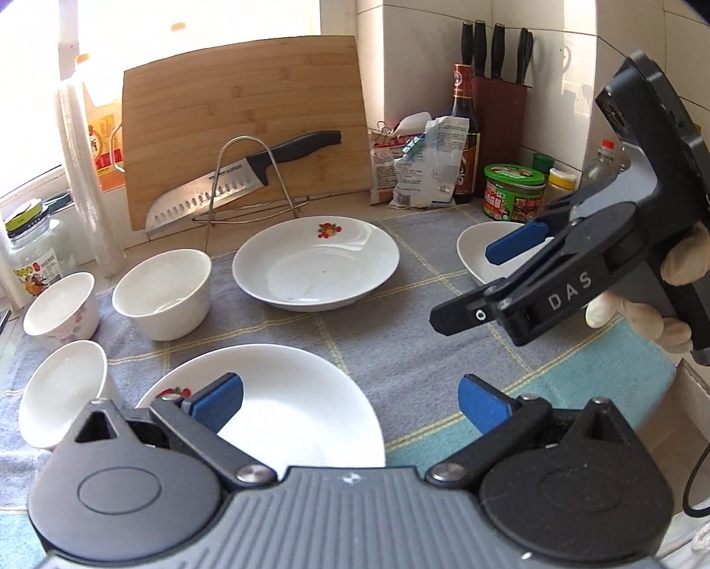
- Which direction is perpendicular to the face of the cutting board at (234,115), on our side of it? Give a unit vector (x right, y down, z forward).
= [0.27, 0.23, -0.93]
